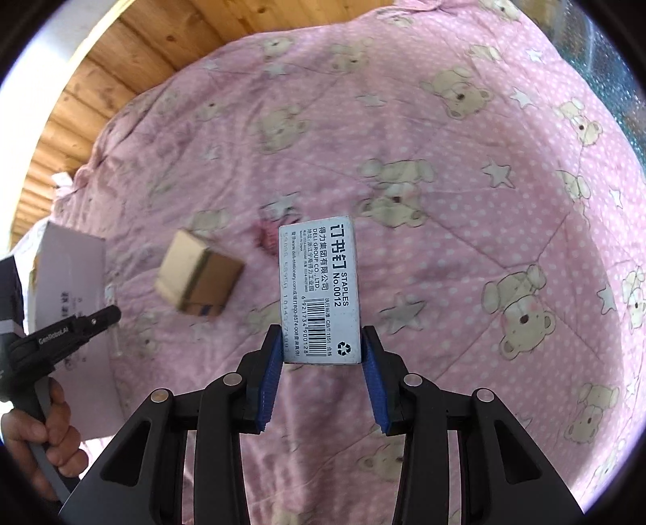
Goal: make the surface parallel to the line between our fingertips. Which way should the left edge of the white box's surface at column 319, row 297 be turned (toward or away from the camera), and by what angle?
Turn it toward the camera by 17°
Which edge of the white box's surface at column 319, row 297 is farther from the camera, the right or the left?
The left edge
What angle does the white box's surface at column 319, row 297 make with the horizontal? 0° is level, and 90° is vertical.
2°
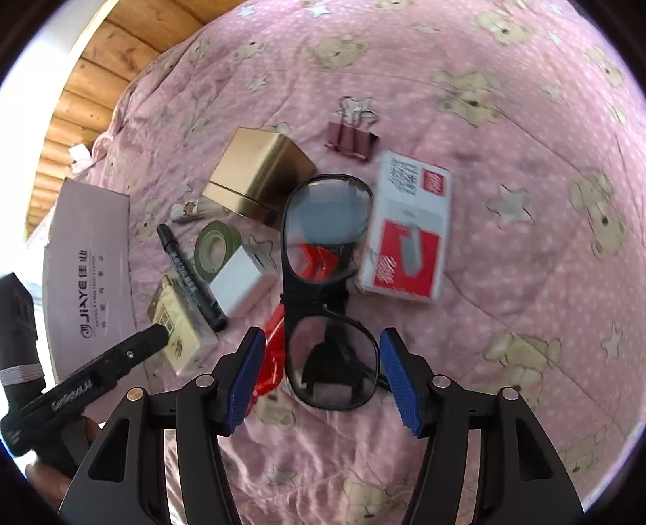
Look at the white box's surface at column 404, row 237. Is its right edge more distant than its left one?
Yes
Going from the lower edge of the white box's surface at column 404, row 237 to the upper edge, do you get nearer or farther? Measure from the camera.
Farther
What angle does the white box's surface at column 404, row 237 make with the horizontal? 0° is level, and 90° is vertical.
28°
